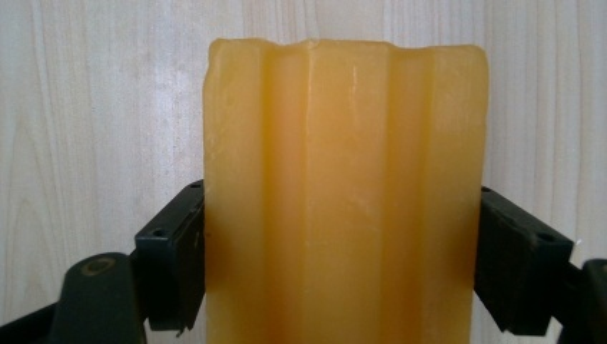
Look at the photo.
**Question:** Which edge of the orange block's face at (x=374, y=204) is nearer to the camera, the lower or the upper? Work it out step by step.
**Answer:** Normal (right, down, forward): [0.09, 0.07, -0.99]
Result: The upper edge

